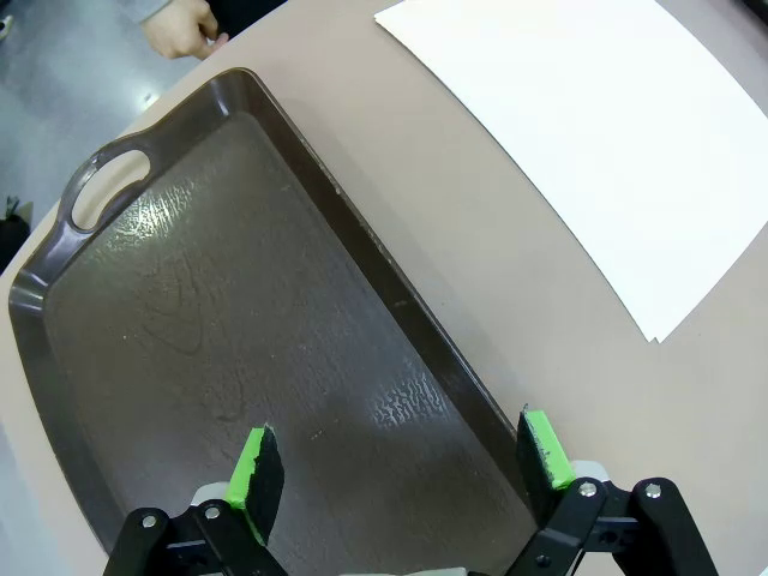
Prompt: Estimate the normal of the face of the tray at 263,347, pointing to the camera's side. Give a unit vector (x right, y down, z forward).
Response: x=-0.14, y=-0.16, z=-0.98

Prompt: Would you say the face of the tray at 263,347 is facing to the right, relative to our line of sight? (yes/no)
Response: no

